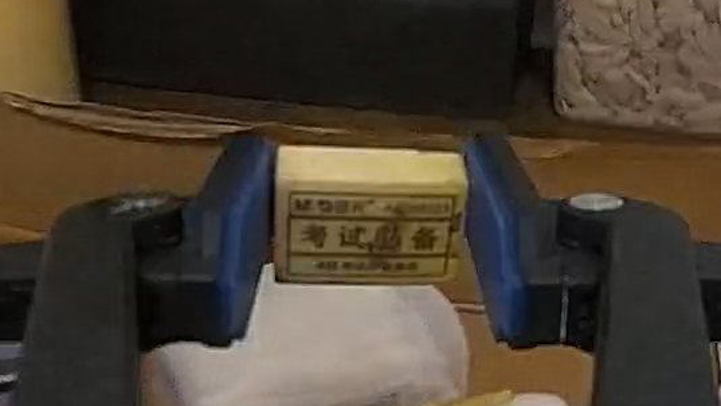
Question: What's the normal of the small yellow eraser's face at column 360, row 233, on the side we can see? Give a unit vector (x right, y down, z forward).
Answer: [0.05, 0.55, -0.84]

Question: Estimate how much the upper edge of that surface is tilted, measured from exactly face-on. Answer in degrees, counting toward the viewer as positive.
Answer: 35

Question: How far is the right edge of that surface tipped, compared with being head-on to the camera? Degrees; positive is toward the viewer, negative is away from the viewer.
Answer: -3

